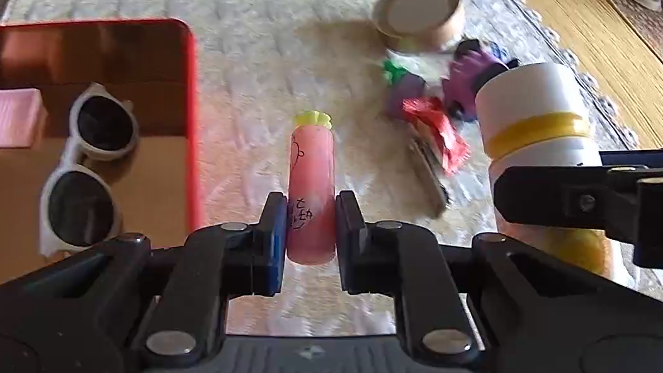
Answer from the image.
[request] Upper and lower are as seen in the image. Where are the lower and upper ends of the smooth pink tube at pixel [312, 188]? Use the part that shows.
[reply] [312, 264] and [311, 111]
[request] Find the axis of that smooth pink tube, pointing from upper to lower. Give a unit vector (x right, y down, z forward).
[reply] (0.03, 0.78, -0.62)
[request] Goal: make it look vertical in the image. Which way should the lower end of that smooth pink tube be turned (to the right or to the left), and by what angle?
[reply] 0 deg
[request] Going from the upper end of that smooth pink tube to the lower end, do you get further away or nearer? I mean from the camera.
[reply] Nearer
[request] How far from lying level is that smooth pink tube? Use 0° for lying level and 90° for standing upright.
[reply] 4 deg
